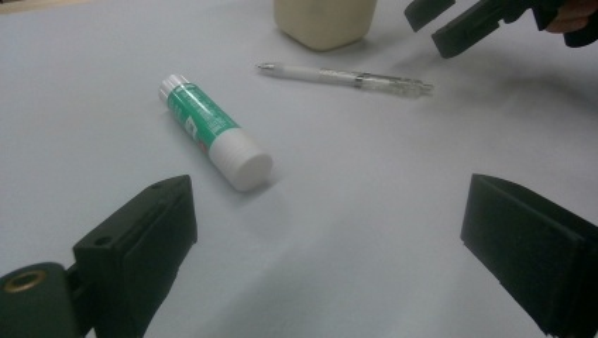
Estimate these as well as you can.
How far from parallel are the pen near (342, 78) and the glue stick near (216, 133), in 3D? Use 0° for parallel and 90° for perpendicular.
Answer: 45°
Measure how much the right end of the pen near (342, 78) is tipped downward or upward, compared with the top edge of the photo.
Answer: 7° down
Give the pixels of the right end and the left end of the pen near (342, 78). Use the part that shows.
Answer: (432, 89) and (257, 67)
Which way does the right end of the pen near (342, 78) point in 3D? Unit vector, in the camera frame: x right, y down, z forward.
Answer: x=0.99, y=0.12, z=0.02
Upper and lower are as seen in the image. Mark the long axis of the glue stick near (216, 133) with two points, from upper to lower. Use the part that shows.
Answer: (165, 79) and (262, 182)
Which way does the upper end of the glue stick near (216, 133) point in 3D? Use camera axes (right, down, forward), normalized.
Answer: x=-0.65, y=-0.60, z=0.46
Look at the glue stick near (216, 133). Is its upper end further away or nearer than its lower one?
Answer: further away
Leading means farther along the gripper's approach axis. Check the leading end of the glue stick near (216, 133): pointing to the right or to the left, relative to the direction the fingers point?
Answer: left
